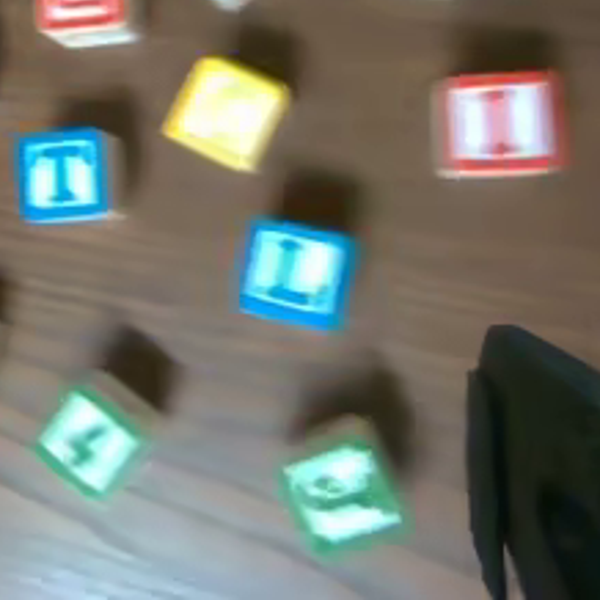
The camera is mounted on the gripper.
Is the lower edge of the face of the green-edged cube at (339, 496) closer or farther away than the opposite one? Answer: Farther away
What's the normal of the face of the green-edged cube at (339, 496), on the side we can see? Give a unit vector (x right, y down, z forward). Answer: x=-0.07, y=0.10, z=-0.99
